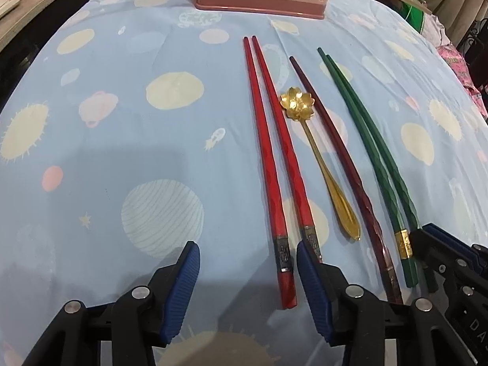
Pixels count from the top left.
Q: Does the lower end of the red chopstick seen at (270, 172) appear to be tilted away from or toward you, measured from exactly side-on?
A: Toward me.
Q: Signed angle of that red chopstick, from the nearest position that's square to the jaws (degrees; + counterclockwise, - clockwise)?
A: 8
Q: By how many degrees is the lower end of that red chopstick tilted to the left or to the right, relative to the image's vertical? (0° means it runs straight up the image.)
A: 9° to the right.
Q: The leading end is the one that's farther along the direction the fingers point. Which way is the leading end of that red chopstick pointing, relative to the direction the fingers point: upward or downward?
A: Upward.
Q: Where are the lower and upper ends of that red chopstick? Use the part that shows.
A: (289, 308) and (244, 37)
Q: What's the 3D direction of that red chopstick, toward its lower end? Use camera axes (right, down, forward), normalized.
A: [0.10, 0.90, -0.43]
